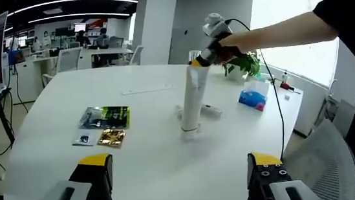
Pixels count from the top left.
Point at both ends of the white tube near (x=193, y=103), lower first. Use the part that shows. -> (x=187, y=139) and (x=198, y=66)
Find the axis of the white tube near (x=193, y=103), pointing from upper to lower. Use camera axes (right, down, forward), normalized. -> x=-0.09, y=0.91, z=0.40
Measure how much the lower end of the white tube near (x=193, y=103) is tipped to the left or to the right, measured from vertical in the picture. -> 8° to the left
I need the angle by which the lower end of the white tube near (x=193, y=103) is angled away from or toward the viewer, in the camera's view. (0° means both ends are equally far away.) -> 26° away from the viewer
